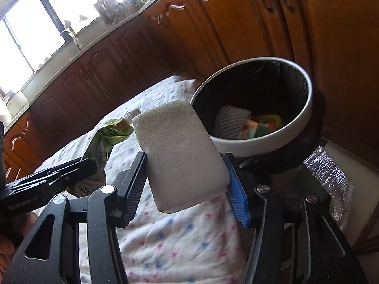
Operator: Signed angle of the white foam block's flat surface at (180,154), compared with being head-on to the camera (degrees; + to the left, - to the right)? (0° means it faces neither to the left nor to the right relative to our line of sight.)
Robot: 15
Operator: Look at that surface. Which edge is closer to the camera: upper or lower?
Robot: the lower edge
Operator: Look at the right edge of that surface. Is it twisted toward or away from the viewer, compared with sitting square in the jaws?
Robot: toward the viewer
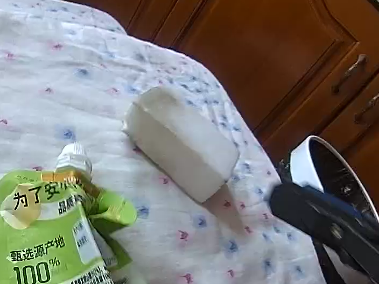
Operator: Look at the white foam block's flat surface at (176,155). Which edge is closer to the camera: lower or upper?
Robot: the upper edge
